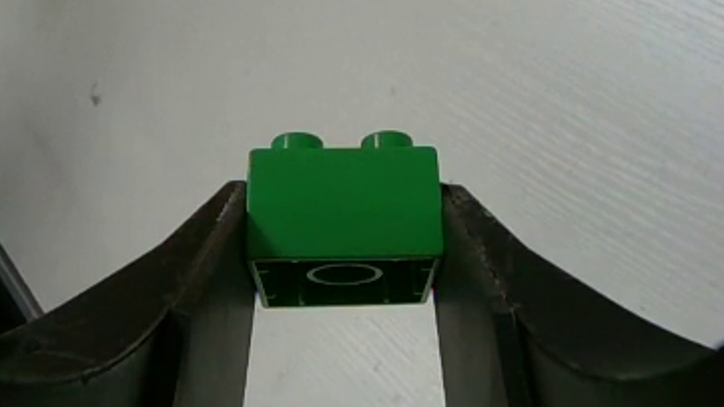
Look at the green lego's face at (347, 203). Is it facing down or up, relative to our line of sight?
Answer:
up
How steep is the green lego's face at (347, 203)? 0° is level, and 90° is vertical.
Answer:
37°
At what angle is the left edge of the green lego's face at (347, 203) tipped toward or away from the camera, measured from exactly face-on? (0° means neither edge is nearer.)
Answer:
away from the camera by 1°
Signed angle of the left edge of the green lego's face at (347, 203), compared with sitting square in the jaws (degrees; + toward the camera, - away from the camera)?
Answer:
0
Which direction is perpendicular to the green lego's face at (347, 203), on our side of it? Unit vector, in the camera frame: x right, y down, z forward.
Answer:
[0.01, -0.31, -0.95]
